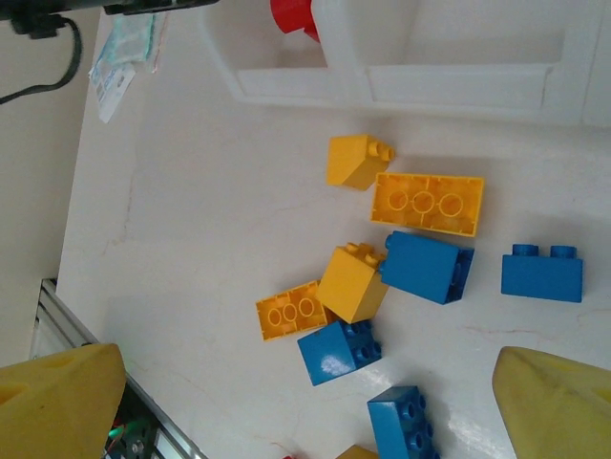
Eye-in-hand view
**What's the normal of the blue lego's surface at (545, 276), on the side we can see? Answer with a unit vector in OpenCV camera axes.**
(-0.62, -0.06, -0.78)

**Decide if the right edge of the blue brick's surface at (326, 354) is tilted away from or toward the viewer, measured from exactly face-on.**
toward the viewer

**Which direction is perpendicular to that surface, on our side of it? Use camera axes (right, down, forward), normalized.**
(-0.62, -0.04, -0.78)

